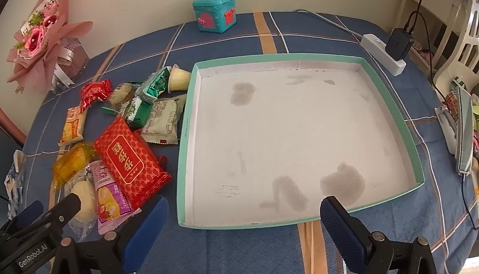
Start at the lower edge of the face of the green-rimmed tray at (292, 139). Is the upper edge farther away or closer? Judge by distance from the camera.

Farther away.

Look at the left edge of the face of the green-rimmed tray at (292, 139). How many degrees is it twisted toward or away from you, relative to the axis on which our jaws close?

Away from me by 5 degrees.

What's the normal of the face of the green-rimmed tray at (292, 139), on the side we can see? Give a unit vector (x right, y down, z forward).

x=-0.09, y=-0.50, z=-0.86

